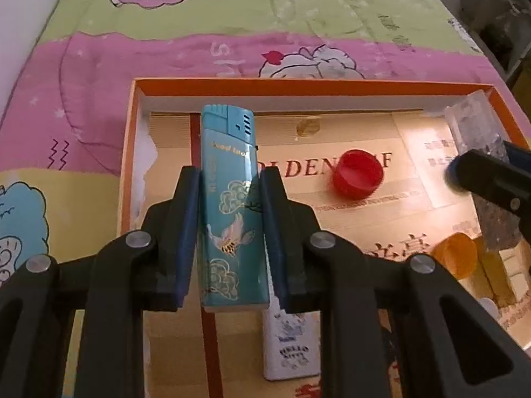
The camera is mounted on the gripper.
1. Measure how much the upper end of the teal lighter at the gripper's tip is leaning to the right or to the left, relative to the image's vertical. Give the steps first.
Ends: upper (228, 104); lower (235, 310)
Result: to the left by 2°
